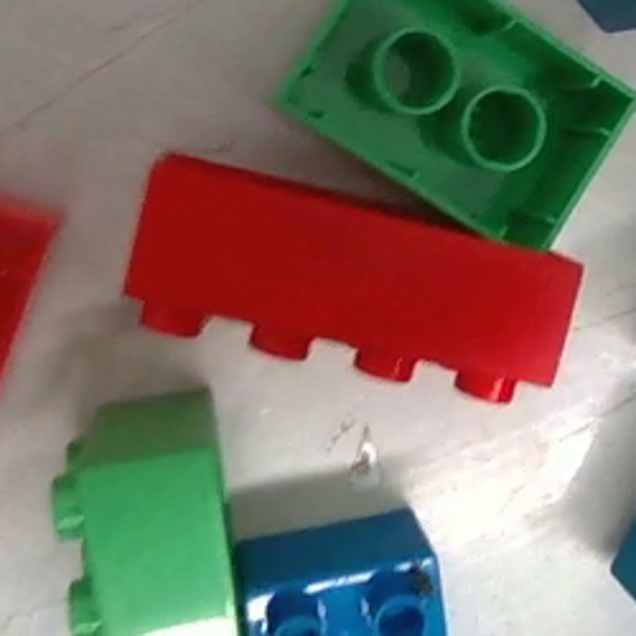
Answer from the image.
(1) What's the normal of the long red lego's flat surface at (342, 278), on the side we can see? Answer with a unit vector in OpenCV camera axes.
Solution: [0.11, 0.20, -0.97]
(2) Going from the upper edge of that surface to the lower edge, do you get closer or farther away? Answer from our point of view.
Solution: farther away
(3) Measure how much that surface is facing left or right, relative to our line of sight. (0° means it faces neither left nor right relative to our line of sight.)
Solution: right by 8 deg
